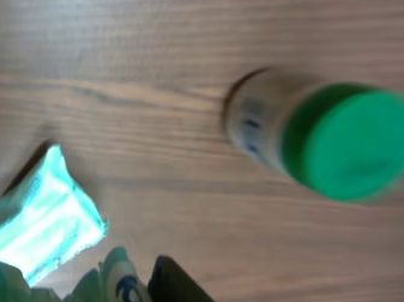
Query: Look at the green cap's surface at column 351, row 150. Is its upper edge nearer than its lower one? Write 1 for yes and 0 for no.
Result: 1
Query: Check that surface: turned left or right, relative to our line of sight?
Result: right
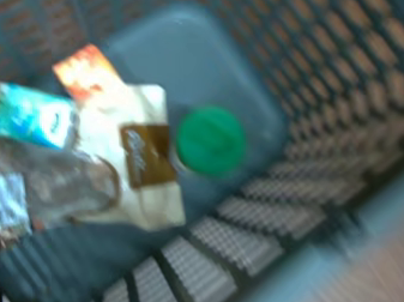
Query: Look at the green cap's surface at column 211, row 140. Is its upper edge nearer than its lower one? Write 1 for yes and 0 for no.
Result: 0
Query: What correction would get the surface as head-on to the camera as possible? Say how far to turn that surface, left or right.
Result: turn it 11° left
